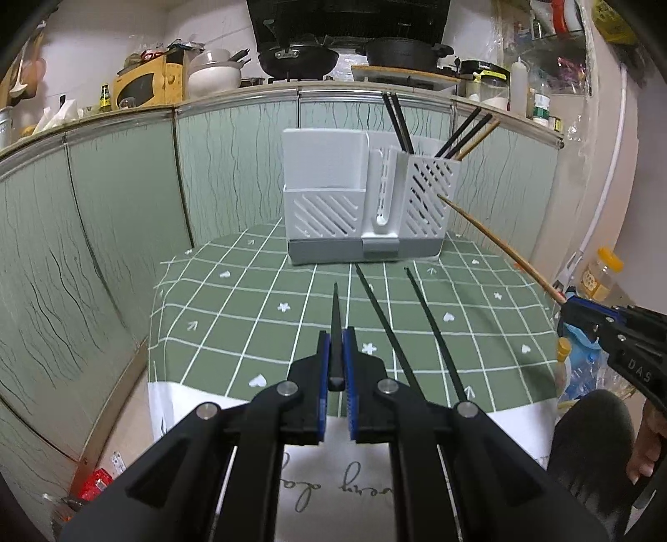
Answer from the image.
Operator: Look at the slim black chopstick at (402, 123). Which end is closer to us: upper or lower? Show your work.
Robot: Ends: lower (411, 154); upper (392, 93)
Axis, upper to lower (right, down, forward): [0.40, 0.51, 0.76]
Result: the upper end
